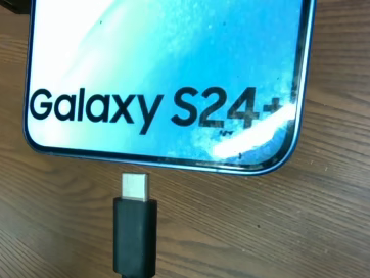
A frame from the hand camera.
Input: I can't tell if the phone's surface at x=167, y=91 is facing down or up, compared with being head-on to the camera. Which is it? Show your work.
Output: Normal (right, down, forward): x=-0.24, y=-0.09, z=-0.97
Result: up
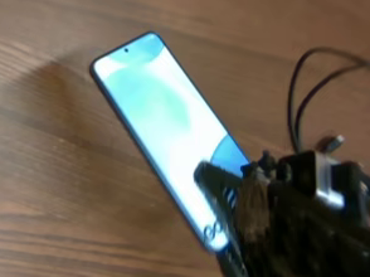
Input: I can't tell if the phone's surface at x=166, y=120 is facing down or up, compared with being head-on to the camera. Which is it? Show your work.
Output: Normal (right, down, forward): x=0.56, y=-0.23, z=-0.80
Result: up
